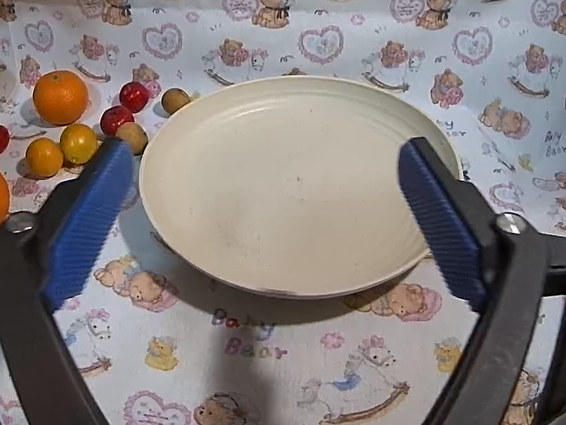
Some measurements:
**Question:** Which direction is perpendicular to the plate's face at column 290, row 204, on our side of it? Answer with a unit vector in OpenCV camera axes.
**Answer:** x=0.00, y=-0.62, z=-0.78

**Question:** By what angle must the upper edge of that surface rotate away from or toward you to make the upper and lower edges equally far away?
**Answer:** Turn it 40° toward me

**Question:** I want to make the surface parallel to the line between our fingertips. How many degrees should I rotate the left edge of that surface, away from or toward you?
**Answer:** Turn it 1° toward me

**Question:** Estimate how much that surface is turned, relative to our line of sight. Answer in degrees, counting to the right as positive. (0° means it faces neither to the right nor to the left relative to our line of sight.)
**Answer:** 1

